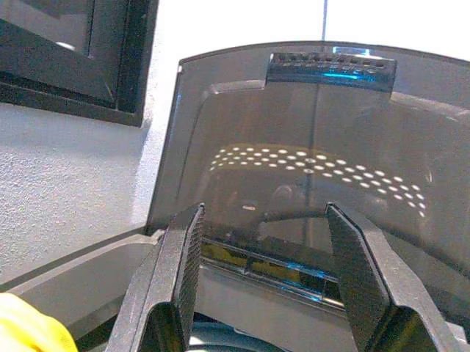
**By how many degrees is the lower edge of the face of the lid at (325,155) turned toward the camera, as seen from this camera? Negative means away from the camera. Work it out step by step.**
Normal (right, down, forward): x=-0.36, y=-0.02, z=-0.93
Result: 5

